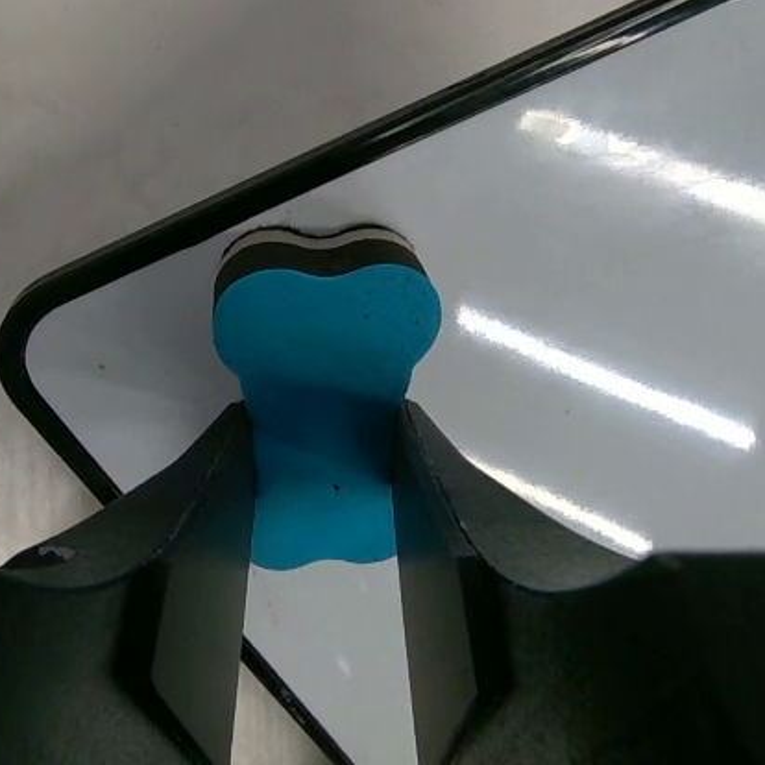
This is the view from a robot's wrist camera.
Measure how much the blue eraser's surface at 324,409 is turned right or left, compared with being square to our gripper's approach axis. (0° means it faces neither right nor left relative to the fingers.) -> 5 deg right.
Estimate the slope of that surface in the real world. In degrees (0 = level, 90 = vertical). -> 37 deg.
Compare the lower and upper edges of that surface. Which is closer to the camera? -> The upper edge.
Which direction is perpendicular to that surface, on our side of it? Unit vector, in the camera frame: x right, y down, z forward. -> (0.13, 0.51, -0.85)
